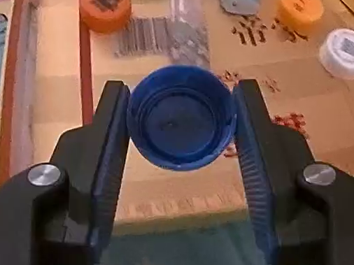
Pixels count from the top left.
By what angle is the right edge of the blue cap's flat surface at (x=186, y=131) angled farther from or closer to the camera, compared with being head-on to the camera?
Farther by 3 degrees
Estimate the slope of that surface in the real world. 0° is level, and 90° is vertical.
27 degrees
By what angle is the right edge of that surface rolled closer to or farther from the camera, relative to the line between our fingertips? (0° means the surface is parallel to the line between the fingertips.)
Farther by 1 degree
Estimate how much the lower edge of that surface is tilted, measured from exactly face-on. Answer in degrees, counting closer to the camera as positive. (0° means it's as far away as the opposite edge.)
1
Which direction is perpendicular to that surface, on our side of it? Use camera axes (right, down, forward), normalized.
x=0.02, y=-0.02, z=-1.00
